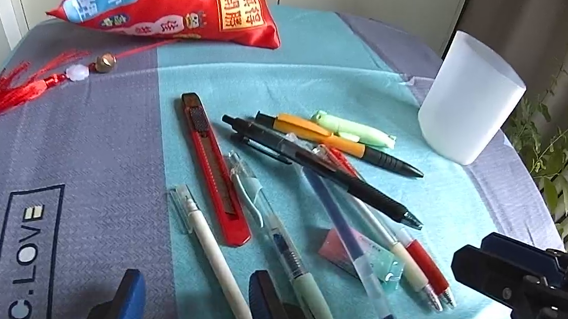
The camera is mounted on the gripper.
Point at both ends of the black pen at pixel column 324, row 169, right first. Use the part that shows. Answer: column 421, row 228 and column 223, row 116
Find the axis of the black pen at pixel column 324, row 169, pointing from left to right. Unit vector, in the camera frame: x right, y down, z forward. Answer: (0.83, 0.45, -0.33)
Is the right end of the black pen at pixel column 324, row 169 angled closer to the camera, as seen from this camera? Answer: Yes.
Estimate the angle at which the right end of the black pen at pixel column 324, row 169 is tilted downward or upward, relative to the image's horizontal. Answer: 29° down.
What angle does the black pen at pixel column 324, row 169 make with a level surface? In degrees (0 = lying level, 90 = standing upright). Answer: 7°.
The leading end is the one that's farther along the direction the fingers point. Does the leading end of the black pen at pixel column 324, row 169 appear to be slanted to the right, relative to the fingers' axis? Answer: No.
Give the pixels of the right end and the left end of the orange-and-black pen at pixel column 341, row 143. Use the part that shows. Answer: column 422, row 178 and column 256, row 113
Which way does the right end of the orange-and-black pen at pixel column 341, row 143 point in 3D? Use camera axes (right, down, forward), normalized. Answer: (0.95, 0.32, 0.05)
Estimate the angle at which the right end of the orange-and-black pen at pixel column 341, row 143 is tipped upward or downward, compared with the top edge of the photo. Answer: 21° down.
